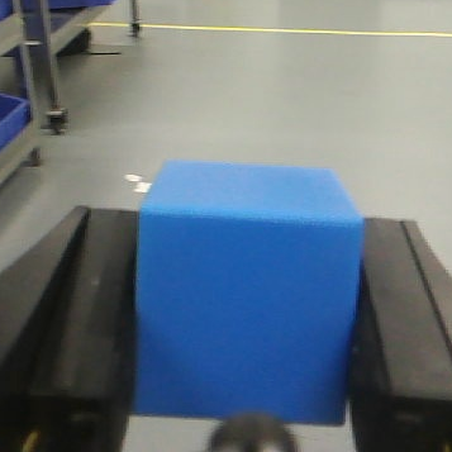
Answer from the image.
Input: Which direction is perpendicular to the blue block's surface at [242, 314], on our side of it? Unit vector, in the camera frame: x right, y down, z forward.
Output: x=-0.06, y=0.40, z=-0.91
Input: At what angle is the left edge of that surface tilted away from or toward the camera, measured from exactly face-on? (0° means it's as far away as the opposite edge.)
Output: 2° away
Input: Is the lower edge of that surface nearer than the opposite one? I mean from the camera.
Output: no
